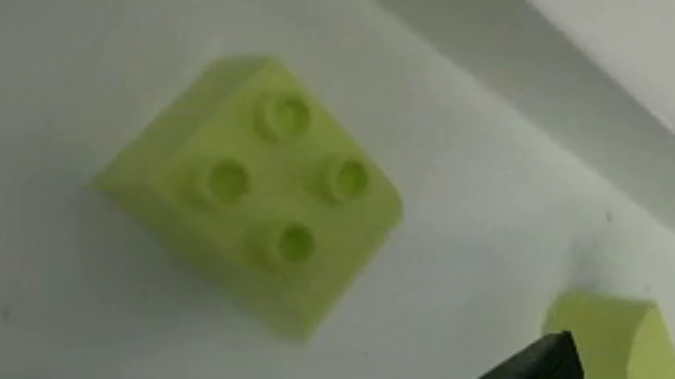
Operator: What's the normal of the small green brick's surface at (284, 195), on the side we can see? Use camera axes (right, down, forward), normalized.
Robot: x=0.57, y=0.09, z=-0.82
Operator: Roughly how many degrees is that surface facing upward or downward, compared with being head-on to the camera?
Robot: down by 6°
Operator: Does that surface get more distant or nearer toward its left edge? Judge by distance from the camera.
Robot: nearer
